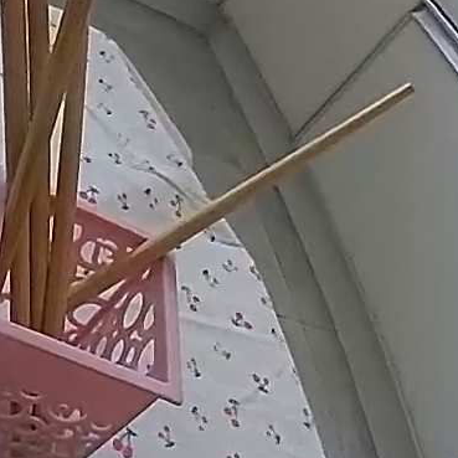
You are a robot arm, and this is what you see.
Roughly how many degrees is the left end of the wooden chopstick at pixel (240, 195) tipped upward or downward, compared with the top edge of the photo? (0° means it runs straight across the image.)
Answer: Down by 32°
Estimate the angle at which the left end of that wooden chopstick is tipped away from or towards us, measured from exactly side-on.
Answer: Towards by 6°
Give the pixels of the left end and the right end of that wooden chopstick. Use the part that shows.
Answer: (66, 303) and (412, 87)
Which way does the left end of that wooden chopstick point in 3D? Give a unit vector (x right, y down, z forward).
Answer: (-0.85, 0.52, -0.06)
